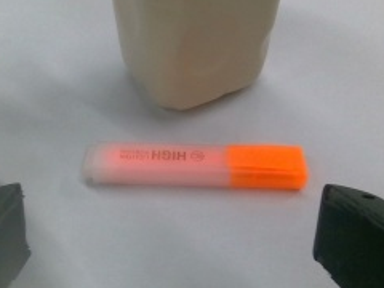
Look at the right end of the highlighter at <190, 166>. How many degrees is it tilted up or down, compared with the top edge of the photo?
Down by 2°.
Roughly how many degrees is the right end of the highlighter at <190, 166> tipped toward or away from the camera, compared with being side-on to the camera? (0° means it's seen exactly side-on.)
Away by 2°.
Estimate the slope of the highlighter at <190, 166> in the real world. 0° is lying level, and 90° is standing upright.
2°.
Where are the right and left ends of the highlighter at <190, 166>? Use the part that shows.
<308, 171> and <82, 162>
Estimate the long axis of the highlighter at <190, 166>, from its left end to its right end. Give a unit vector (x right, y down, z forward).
(1.00, 0.04, 0.04)
